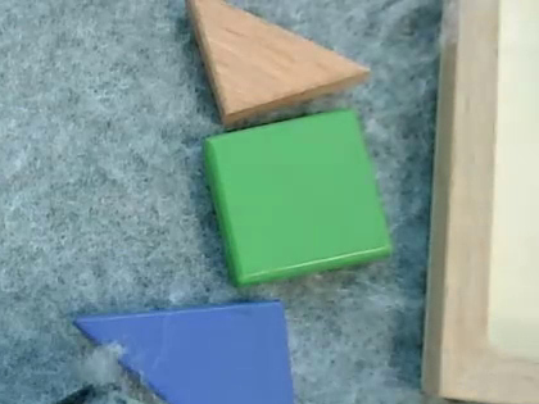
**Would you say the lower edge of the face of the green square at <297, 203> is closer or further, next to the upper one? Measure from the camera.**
closer

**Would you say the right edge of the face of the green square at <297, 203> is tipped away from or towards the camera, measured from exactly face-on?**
away

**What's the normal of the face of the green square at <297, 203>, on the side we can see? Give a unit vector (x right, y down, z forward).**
(0.19, -0.30, -0.93)

